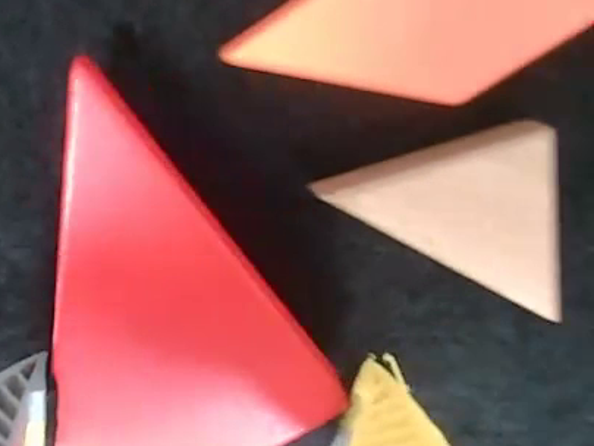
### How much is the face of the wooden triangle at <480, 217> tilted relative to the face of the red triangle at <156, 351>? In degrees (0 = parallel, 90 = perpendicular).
2°

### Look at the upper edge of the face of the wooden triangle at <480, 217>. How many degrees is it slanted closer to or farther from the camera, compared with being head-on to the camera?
closer by 25°

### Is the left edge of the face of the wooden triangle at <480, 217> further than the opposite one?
nope

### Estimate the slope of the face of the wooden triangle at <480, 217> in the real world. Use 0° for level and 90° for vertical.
2°

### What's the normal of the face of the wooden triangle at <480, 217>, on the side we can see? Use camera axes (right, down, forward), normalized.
x=0.23, y=0.38, z=-0.90

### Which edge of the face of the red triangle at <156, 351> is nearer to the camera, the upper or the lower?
upper

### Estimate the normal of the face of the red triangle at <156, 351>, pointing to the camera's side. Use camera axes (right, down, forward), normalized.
x=0.22, y=0.35, z=-0.91

